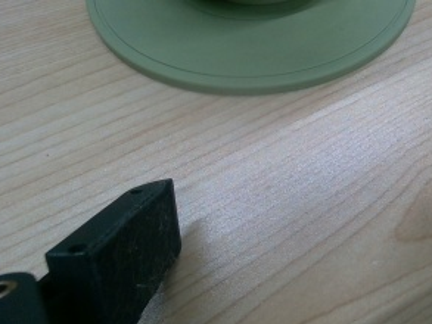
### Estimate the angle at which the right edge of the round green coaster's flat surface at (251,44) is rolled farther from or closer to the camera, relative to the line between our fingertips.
0°

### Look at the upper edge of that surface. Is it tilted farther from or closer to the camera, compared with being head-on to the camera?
Farther from the camera

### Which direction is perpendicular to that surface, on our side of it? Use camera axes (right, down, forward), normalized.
[-0.19, -0.49, -0.85]

